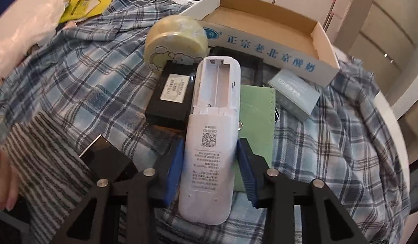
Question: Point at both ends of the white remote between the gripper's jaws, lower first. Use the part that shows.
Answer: 202,223 and 218,55

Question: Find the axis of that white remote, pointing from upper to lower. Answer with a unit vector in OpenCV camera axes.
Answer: x=-0.09, y=0.95, z=-0.30

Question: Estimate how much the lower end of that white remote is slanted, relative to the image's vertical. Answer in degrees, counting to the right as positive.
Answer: -5

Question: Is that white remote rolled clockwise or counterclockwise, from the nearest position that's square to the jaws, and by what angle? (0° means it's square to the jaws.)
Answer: 7° CW

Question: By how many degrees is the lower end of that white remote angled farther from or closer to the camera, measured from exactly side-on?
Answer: 15° closer

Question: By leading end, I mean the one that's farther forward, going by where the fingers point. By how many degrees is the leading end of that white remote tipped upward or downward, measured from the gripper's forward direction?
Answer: 50° up

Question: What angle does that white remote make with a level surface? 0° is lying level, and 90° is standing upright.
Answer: 10°

